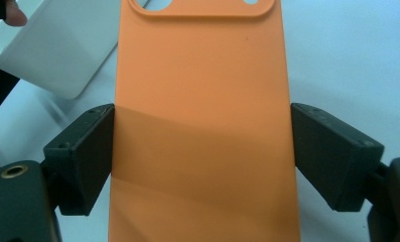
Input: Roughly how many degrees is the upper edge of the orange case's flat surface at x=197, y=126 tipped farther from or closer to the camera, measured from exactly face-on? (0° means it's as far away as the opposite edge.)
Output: 2 degrees farther
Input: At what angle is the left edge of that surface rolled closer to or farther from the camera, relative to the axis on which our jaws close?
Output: 2 degrees closer
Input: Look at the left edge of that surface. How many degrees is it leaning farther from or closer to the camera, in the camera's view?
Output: 5 degrees closer
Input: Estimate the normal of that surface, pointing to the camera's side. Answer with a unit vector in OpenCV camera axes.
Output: (0.10, -0.06, -0.99)
